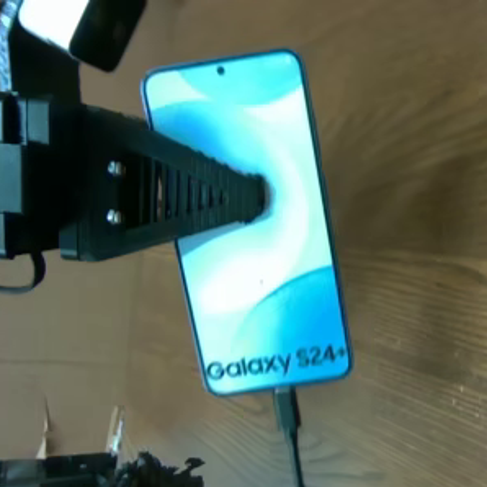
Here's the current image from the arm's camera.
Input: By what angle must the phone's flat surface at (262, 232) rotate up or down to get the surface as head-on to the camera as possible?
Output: turn it up by 4 degrees
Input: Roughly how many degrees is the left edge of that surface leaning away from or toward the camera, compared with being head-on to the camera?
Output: away by 10 degrees
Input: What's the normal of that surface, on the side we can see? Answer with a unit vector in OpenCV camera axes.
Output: x=-0.21, y=0.09, z=-0.97
